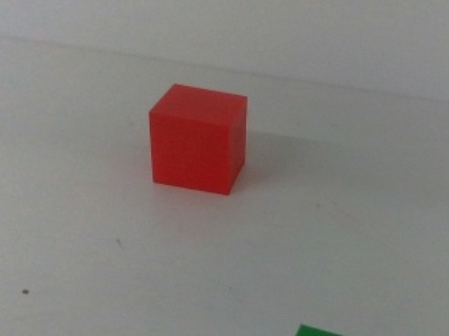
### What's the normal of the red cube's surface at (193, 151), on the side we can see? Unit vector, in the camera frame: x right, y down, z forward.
[-0.25, 0.50, -0.83]

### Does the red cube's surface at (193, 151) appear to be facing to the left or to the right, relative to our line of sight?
Left

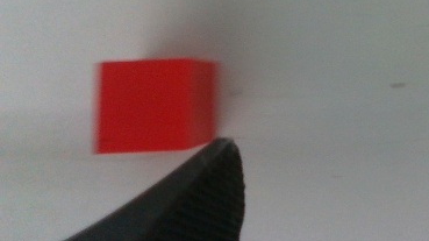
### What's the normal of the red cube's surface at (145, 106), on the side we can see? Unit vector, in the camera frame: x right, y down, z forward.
[-0.16, -0.05, -0.99]

